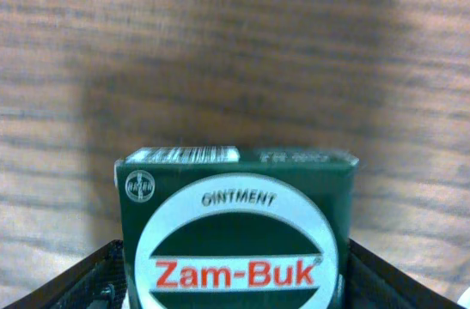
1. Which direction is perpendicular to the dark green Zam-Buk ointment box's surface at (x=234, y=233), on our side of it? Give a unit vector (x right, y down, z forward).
(0.06, 0.15, -0.99)
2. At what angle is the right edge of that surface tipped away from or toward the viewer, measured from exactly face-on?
away by 4°
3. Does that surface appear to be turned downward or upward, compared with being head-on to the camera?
down
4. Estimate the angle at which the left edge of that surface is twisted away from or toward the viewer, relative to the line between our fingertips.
toward by 2°
